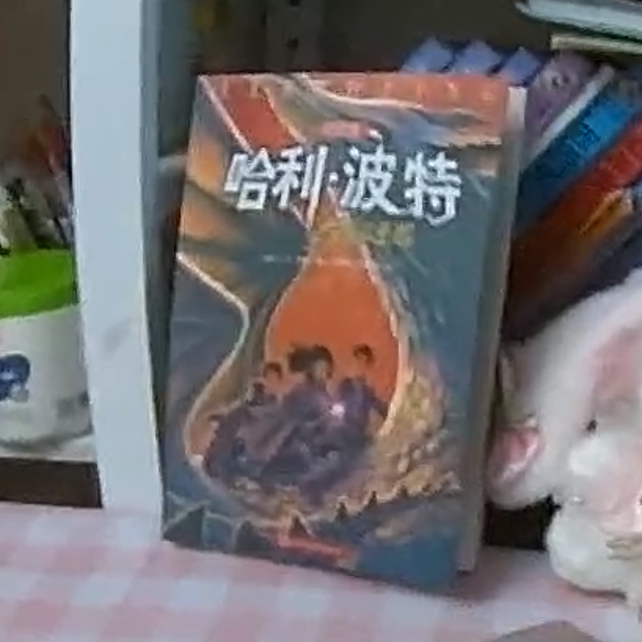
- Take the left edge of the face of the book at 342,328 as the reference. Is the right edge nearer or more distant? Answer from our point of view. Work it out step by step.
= Normal (right, down, forward): x=-0.50, y=0.03, z=-0.87
Result: Nearer
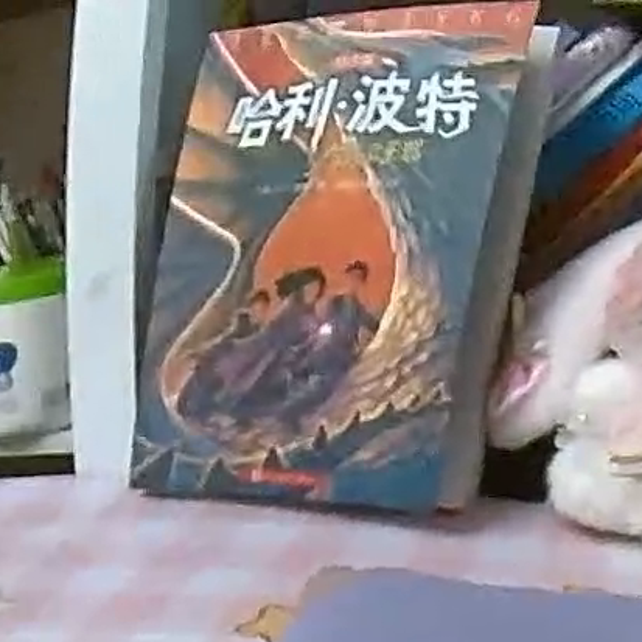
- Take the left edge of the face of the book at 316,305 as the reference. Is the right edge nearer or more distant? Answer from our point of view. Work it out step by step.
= Normal (right, down, forward): x=-0.55, y=-0.12, z=-0.83
Result: Nearer
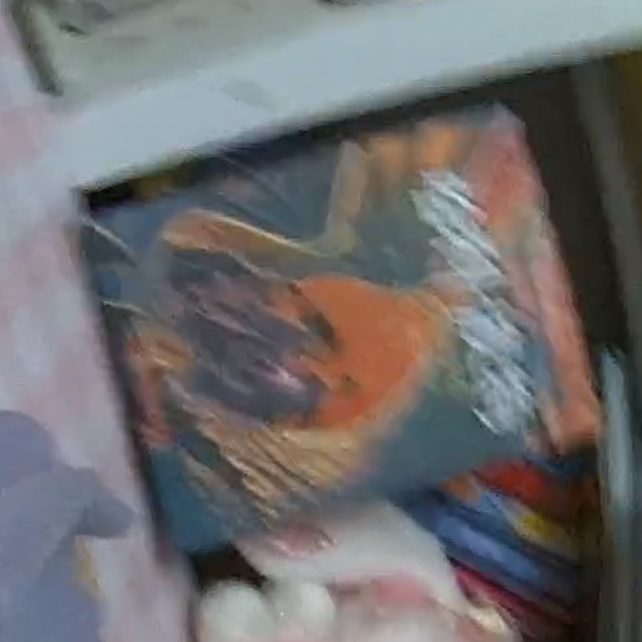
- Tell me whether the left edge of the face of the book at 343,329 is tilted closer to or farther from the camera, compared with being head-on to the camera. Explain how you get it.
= Normal (right, down, forward): x=0.18, y=-0.06, z=-0.98
Result: Closer to the camera
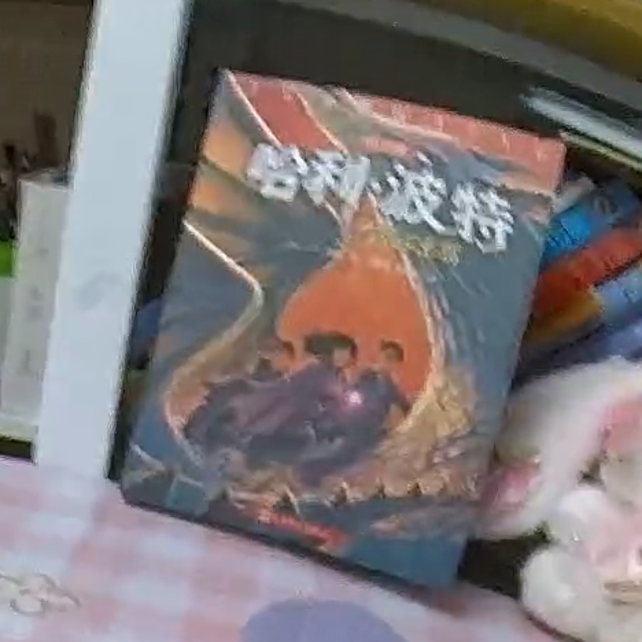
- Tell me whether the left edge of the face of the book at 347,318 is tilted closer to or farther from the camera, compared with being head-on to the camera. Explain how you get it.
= Normal (right, down, forward): x=-0.18, y=-0.20, z=-0.96
Result: Farther from the camera
